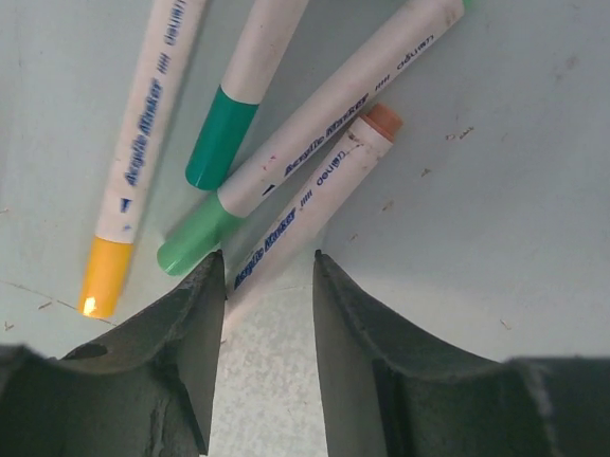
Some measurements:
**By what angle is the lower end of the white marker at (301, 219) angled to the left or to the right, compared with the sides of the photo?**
to the left by 40°

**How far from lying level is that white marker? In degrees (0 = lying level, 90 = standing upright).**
5°

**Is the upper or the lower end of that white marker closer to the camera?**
the upper end

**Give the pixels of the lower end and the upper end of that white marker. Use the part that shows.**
(212, 326) and (392, 111)

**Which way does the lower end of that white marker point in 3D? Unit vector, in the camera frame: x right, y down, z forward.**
[-0.61, 0.72, 0.35]

